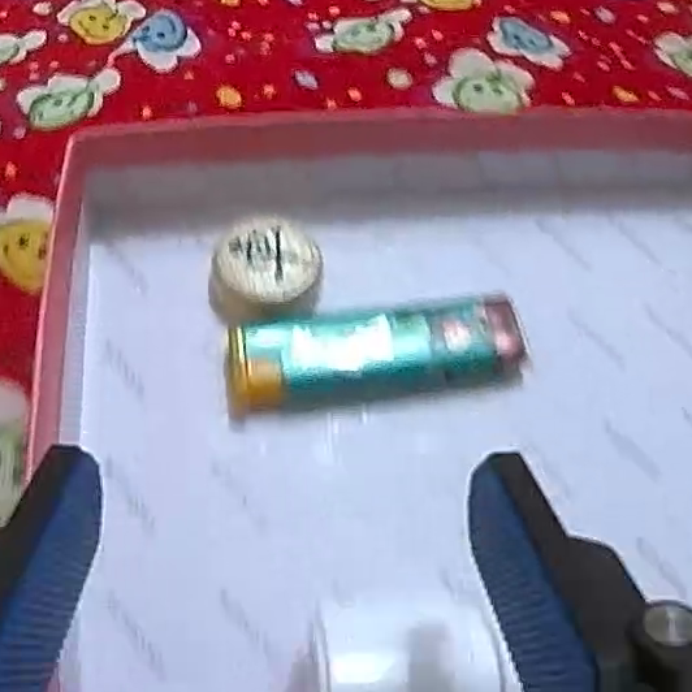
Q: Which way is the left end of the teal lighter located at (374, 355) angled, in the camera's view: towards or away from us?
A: towards us
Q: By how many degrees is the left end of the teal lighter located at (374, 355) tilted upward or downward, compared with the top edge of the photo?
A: downward by 7°
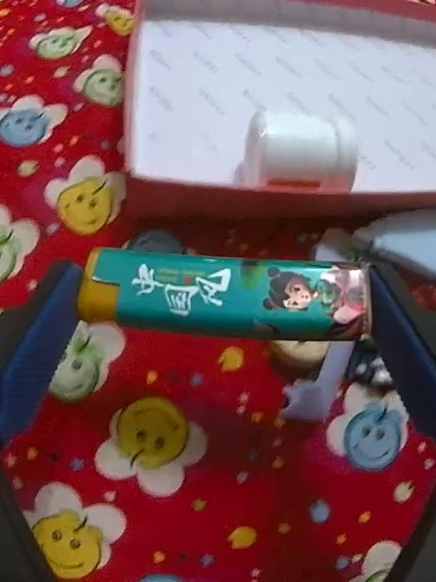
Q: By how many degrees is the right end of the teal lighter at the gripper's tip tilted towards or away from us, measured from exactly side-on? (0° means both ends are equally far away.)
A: towards us by 4°
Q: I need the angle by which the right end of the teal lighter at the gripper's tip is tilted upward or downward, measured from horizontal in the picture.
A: downward by 4°
